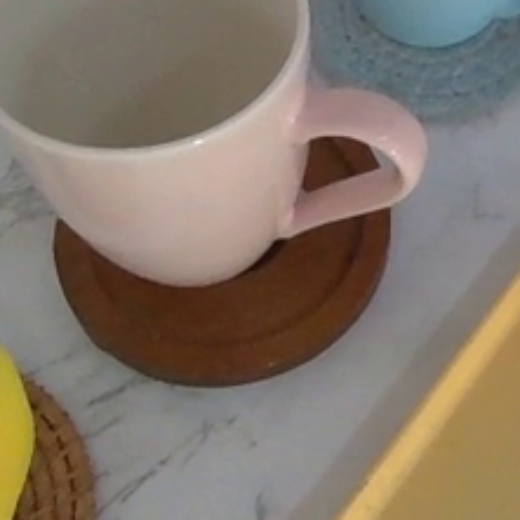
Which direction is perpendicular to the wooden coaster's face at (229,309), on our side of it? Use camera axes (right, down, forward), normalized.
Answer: x=-0.09, y=-0.42, z=-0.90
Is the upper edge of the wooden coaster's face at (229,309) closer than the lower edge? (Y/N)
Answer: N
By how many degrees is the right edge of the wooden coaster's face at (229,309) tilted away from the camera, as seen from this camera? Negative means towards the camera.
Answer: -7
